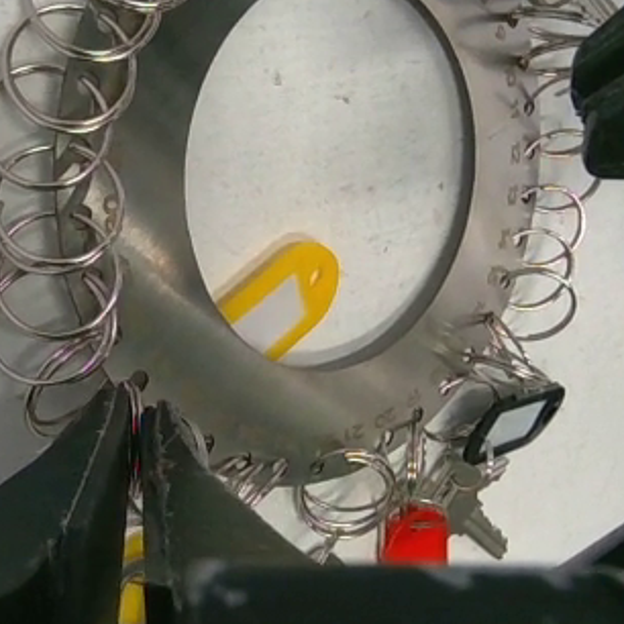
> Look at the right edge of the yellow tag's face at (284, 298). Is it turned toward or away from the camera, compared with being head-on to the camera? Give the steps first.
Normal (right, down, forward): [0.65, 0.25, -0.72]
Result: away from the camera
